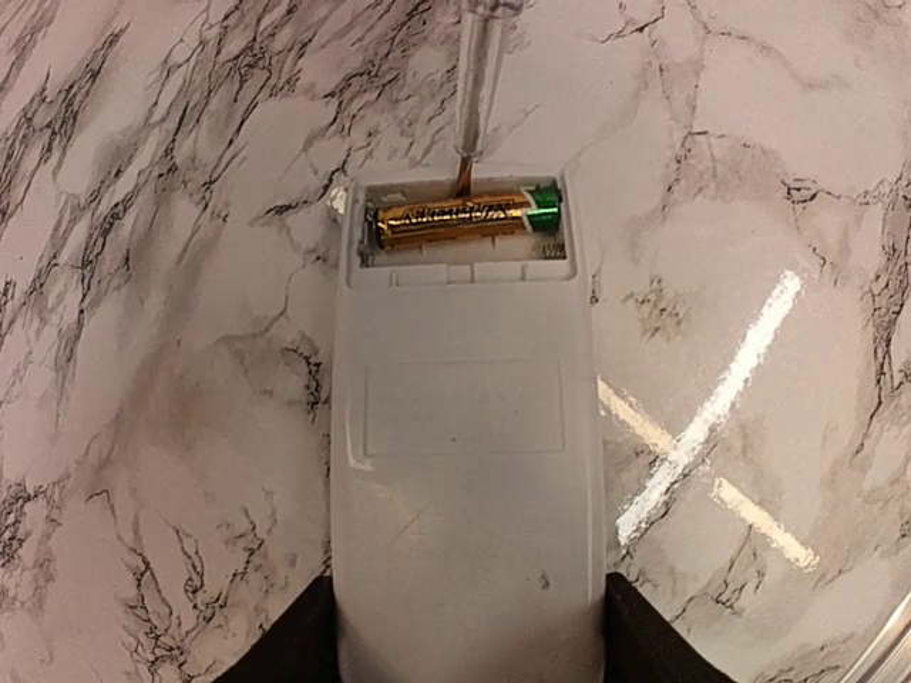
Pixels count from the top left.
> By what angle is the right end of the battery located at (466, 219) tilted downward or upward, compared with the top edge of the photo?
8° up
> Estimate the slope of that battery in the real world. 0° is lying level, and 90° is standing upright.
6°
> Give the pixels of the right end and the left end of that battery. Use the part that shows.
(562, 207) and (370, 233)
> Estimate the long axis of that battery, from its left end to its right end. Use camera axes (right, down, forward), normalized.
(0.99, -0.14, -0.02)
